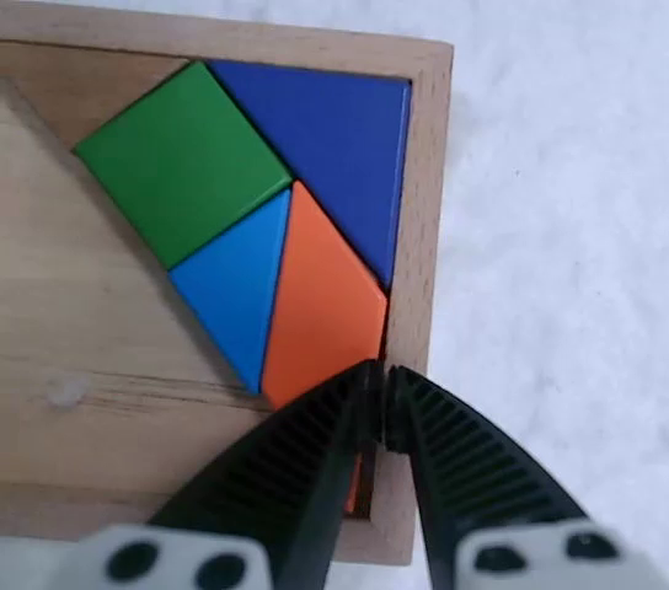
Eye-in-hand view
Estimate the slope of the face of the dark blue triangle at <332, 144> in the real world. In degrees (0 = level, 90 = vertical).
1°
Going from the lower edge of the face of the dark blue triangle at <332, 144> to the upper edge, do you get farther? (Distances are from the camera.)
yes
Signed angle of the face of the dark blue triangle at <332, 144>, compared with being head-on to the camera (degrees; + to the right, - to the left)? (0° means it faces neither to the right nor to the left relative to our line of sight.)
-4
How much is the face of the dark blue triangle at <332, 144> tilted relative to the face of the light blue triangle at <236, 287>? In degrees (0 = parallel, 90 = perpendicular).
1°
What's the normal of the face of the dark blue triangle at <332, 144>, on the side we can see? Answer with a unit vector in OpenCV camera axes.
[-0.07, -0.08, -0.99]
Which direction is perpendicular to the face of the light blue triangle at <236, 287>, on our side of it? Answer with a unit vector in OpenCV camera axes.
[-0.06, -0.09, -0.99]
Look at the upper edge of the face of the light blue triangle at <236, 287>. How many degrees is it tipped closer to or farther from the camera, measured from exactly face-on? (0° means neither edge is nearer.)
6° farther
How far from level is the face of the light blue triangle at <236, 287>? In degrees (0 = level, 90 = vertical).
2°
